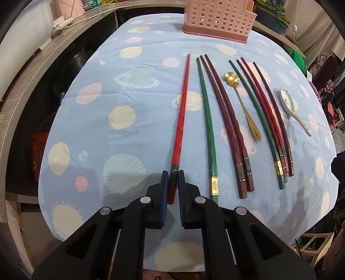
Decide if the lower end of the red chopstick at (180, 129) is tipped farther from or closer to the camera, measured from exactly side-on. closer
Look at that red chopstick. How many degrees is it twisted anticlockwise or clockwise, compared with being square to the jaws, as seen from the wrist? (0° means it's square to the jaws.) 10 deg clockwise
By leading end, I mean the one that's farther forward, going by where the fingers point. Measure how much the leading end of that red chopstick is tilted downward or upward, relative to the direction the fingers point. 52 deg up
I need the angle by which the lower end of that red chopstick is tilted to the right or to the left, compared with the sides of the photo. 7 deg left
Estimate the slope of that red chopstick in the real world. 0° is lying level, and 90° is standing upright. 1 deg
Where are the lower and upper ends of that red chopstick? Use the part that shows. (169, 204) and (189, 53)
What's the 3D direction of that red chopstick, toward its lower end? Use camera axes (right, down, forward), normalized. [-0.14, 0.92, -0.38]
